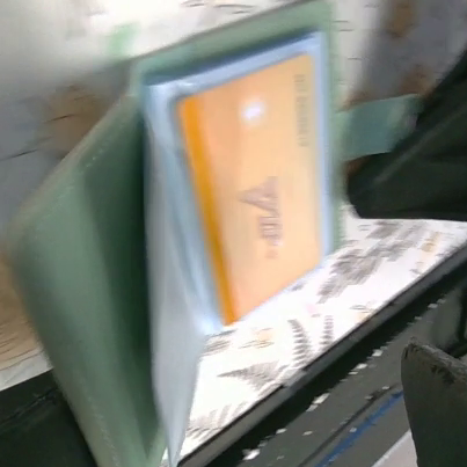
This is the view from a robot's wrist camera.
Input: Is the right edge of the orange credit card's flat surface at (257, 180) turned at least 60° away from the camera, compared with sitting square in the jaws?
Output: No
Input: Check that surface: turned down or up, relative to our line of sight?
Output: Down
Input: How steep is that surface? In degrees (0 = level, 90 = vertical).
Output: 8°
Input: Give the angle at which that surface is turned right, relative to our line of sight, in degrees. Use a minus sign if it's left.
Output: 47
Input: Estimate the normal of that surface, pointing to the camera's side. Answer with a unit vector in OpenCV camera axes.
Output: [0.69, 0.25, -0.68]
